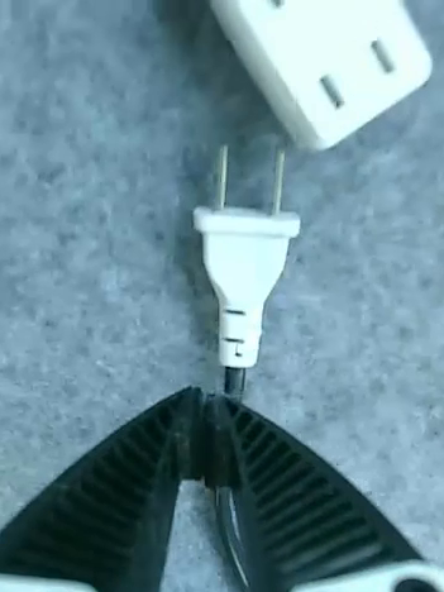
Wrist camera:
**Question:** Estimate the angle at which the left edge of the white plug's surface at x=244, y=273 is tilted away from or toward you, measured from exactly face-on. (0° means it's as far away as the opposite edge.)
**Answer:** 1 deg away.

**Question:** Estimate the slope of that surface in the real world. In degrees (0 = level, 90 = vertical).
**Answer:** 4 deg.

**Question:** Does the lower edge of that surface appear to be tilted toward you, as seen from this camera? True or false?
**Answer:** False.

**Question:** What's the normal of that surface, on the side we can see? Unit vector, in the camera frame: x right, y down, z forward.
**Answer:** x=-0.05, y=0.30, z=-0.95

